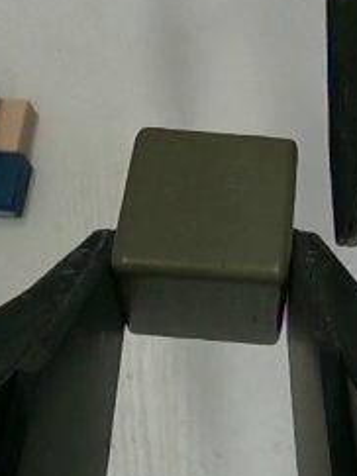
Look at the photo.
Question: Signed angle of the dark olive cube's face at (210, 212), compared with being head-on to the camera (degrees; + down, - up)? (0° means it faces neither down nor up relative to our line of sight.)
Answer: -27

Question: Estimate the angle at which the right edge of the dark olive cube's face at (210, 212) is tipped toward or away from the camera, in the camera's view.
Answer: Toward by 1°

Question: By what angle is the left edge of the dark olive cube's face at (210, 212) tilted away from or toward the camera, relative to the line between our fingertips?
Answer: 0°

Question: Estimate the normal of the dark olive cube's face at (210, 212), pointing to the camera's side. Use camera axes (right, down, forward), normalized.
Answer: [-0.06, -0.42, -0.90]

